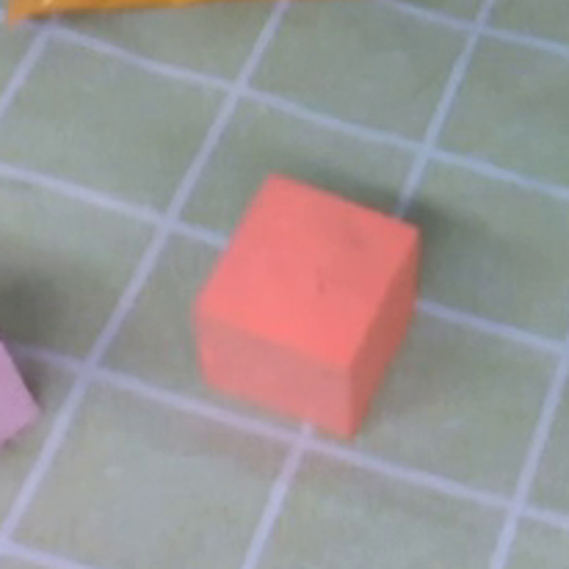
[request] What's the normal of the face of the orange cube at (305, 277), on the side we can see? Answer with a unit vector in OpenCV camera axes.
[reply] [-0.03, -0.45, -0.89]
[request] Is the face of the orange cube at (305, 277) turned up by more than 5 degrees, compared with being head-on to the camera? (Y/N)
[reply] Y
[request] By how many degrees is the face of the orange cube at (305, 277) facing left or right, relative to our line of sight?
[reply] left by 1 degree
